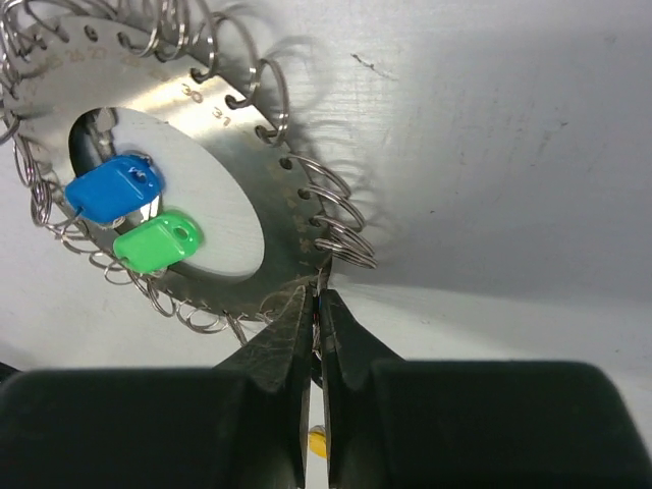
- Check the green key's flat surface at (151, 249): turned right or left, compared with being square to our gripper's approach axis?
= Left
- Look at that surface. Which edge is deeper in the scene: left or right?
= The left edge
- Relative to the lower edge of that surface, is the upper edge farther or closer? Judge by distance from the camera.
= Closer
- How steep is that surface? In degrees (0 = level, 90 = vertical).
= 6 degrees
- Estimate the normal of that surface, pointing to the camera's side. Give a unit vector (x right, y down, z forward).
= [-0.29, 0.63, -0.72]
